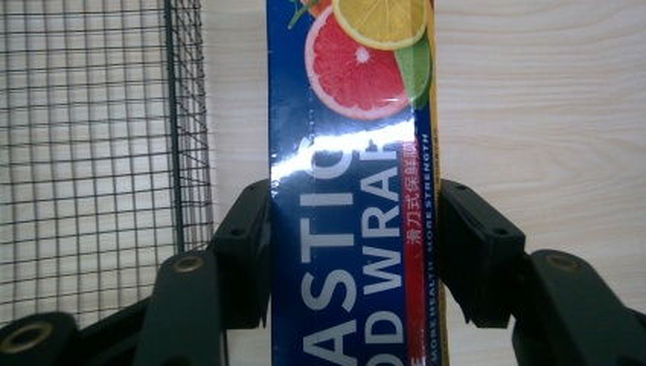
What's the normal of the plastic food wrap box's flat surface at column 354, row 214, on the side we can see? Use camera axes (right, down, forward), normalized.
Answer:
[-0.06, -0.10, -0.99]
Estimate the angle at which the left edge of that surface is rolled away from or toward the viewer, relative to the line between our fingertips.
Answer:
3 deg away from the viewer
